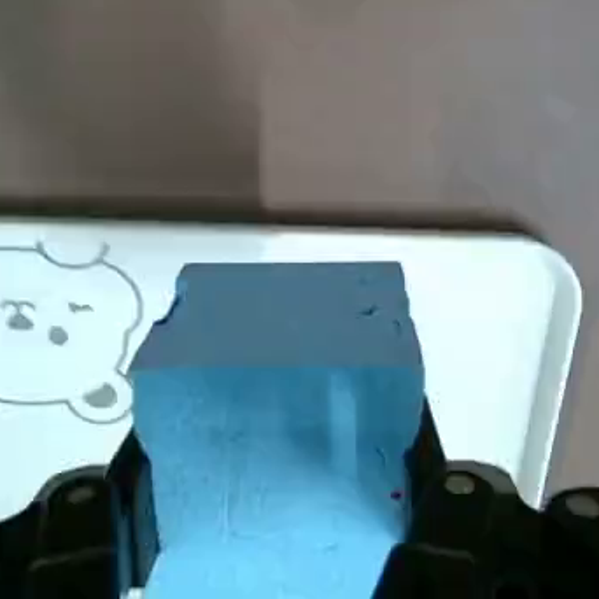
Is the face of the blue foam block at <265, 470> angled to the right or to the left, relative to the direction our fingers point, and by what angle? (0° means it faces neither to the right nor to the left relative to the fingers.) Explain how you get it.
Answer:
Normal (right, down, forward): (-0.05, 0.28, -0.96)
Fingers: (0.05, -0.28, 0.96)
Result: 0 degrees.
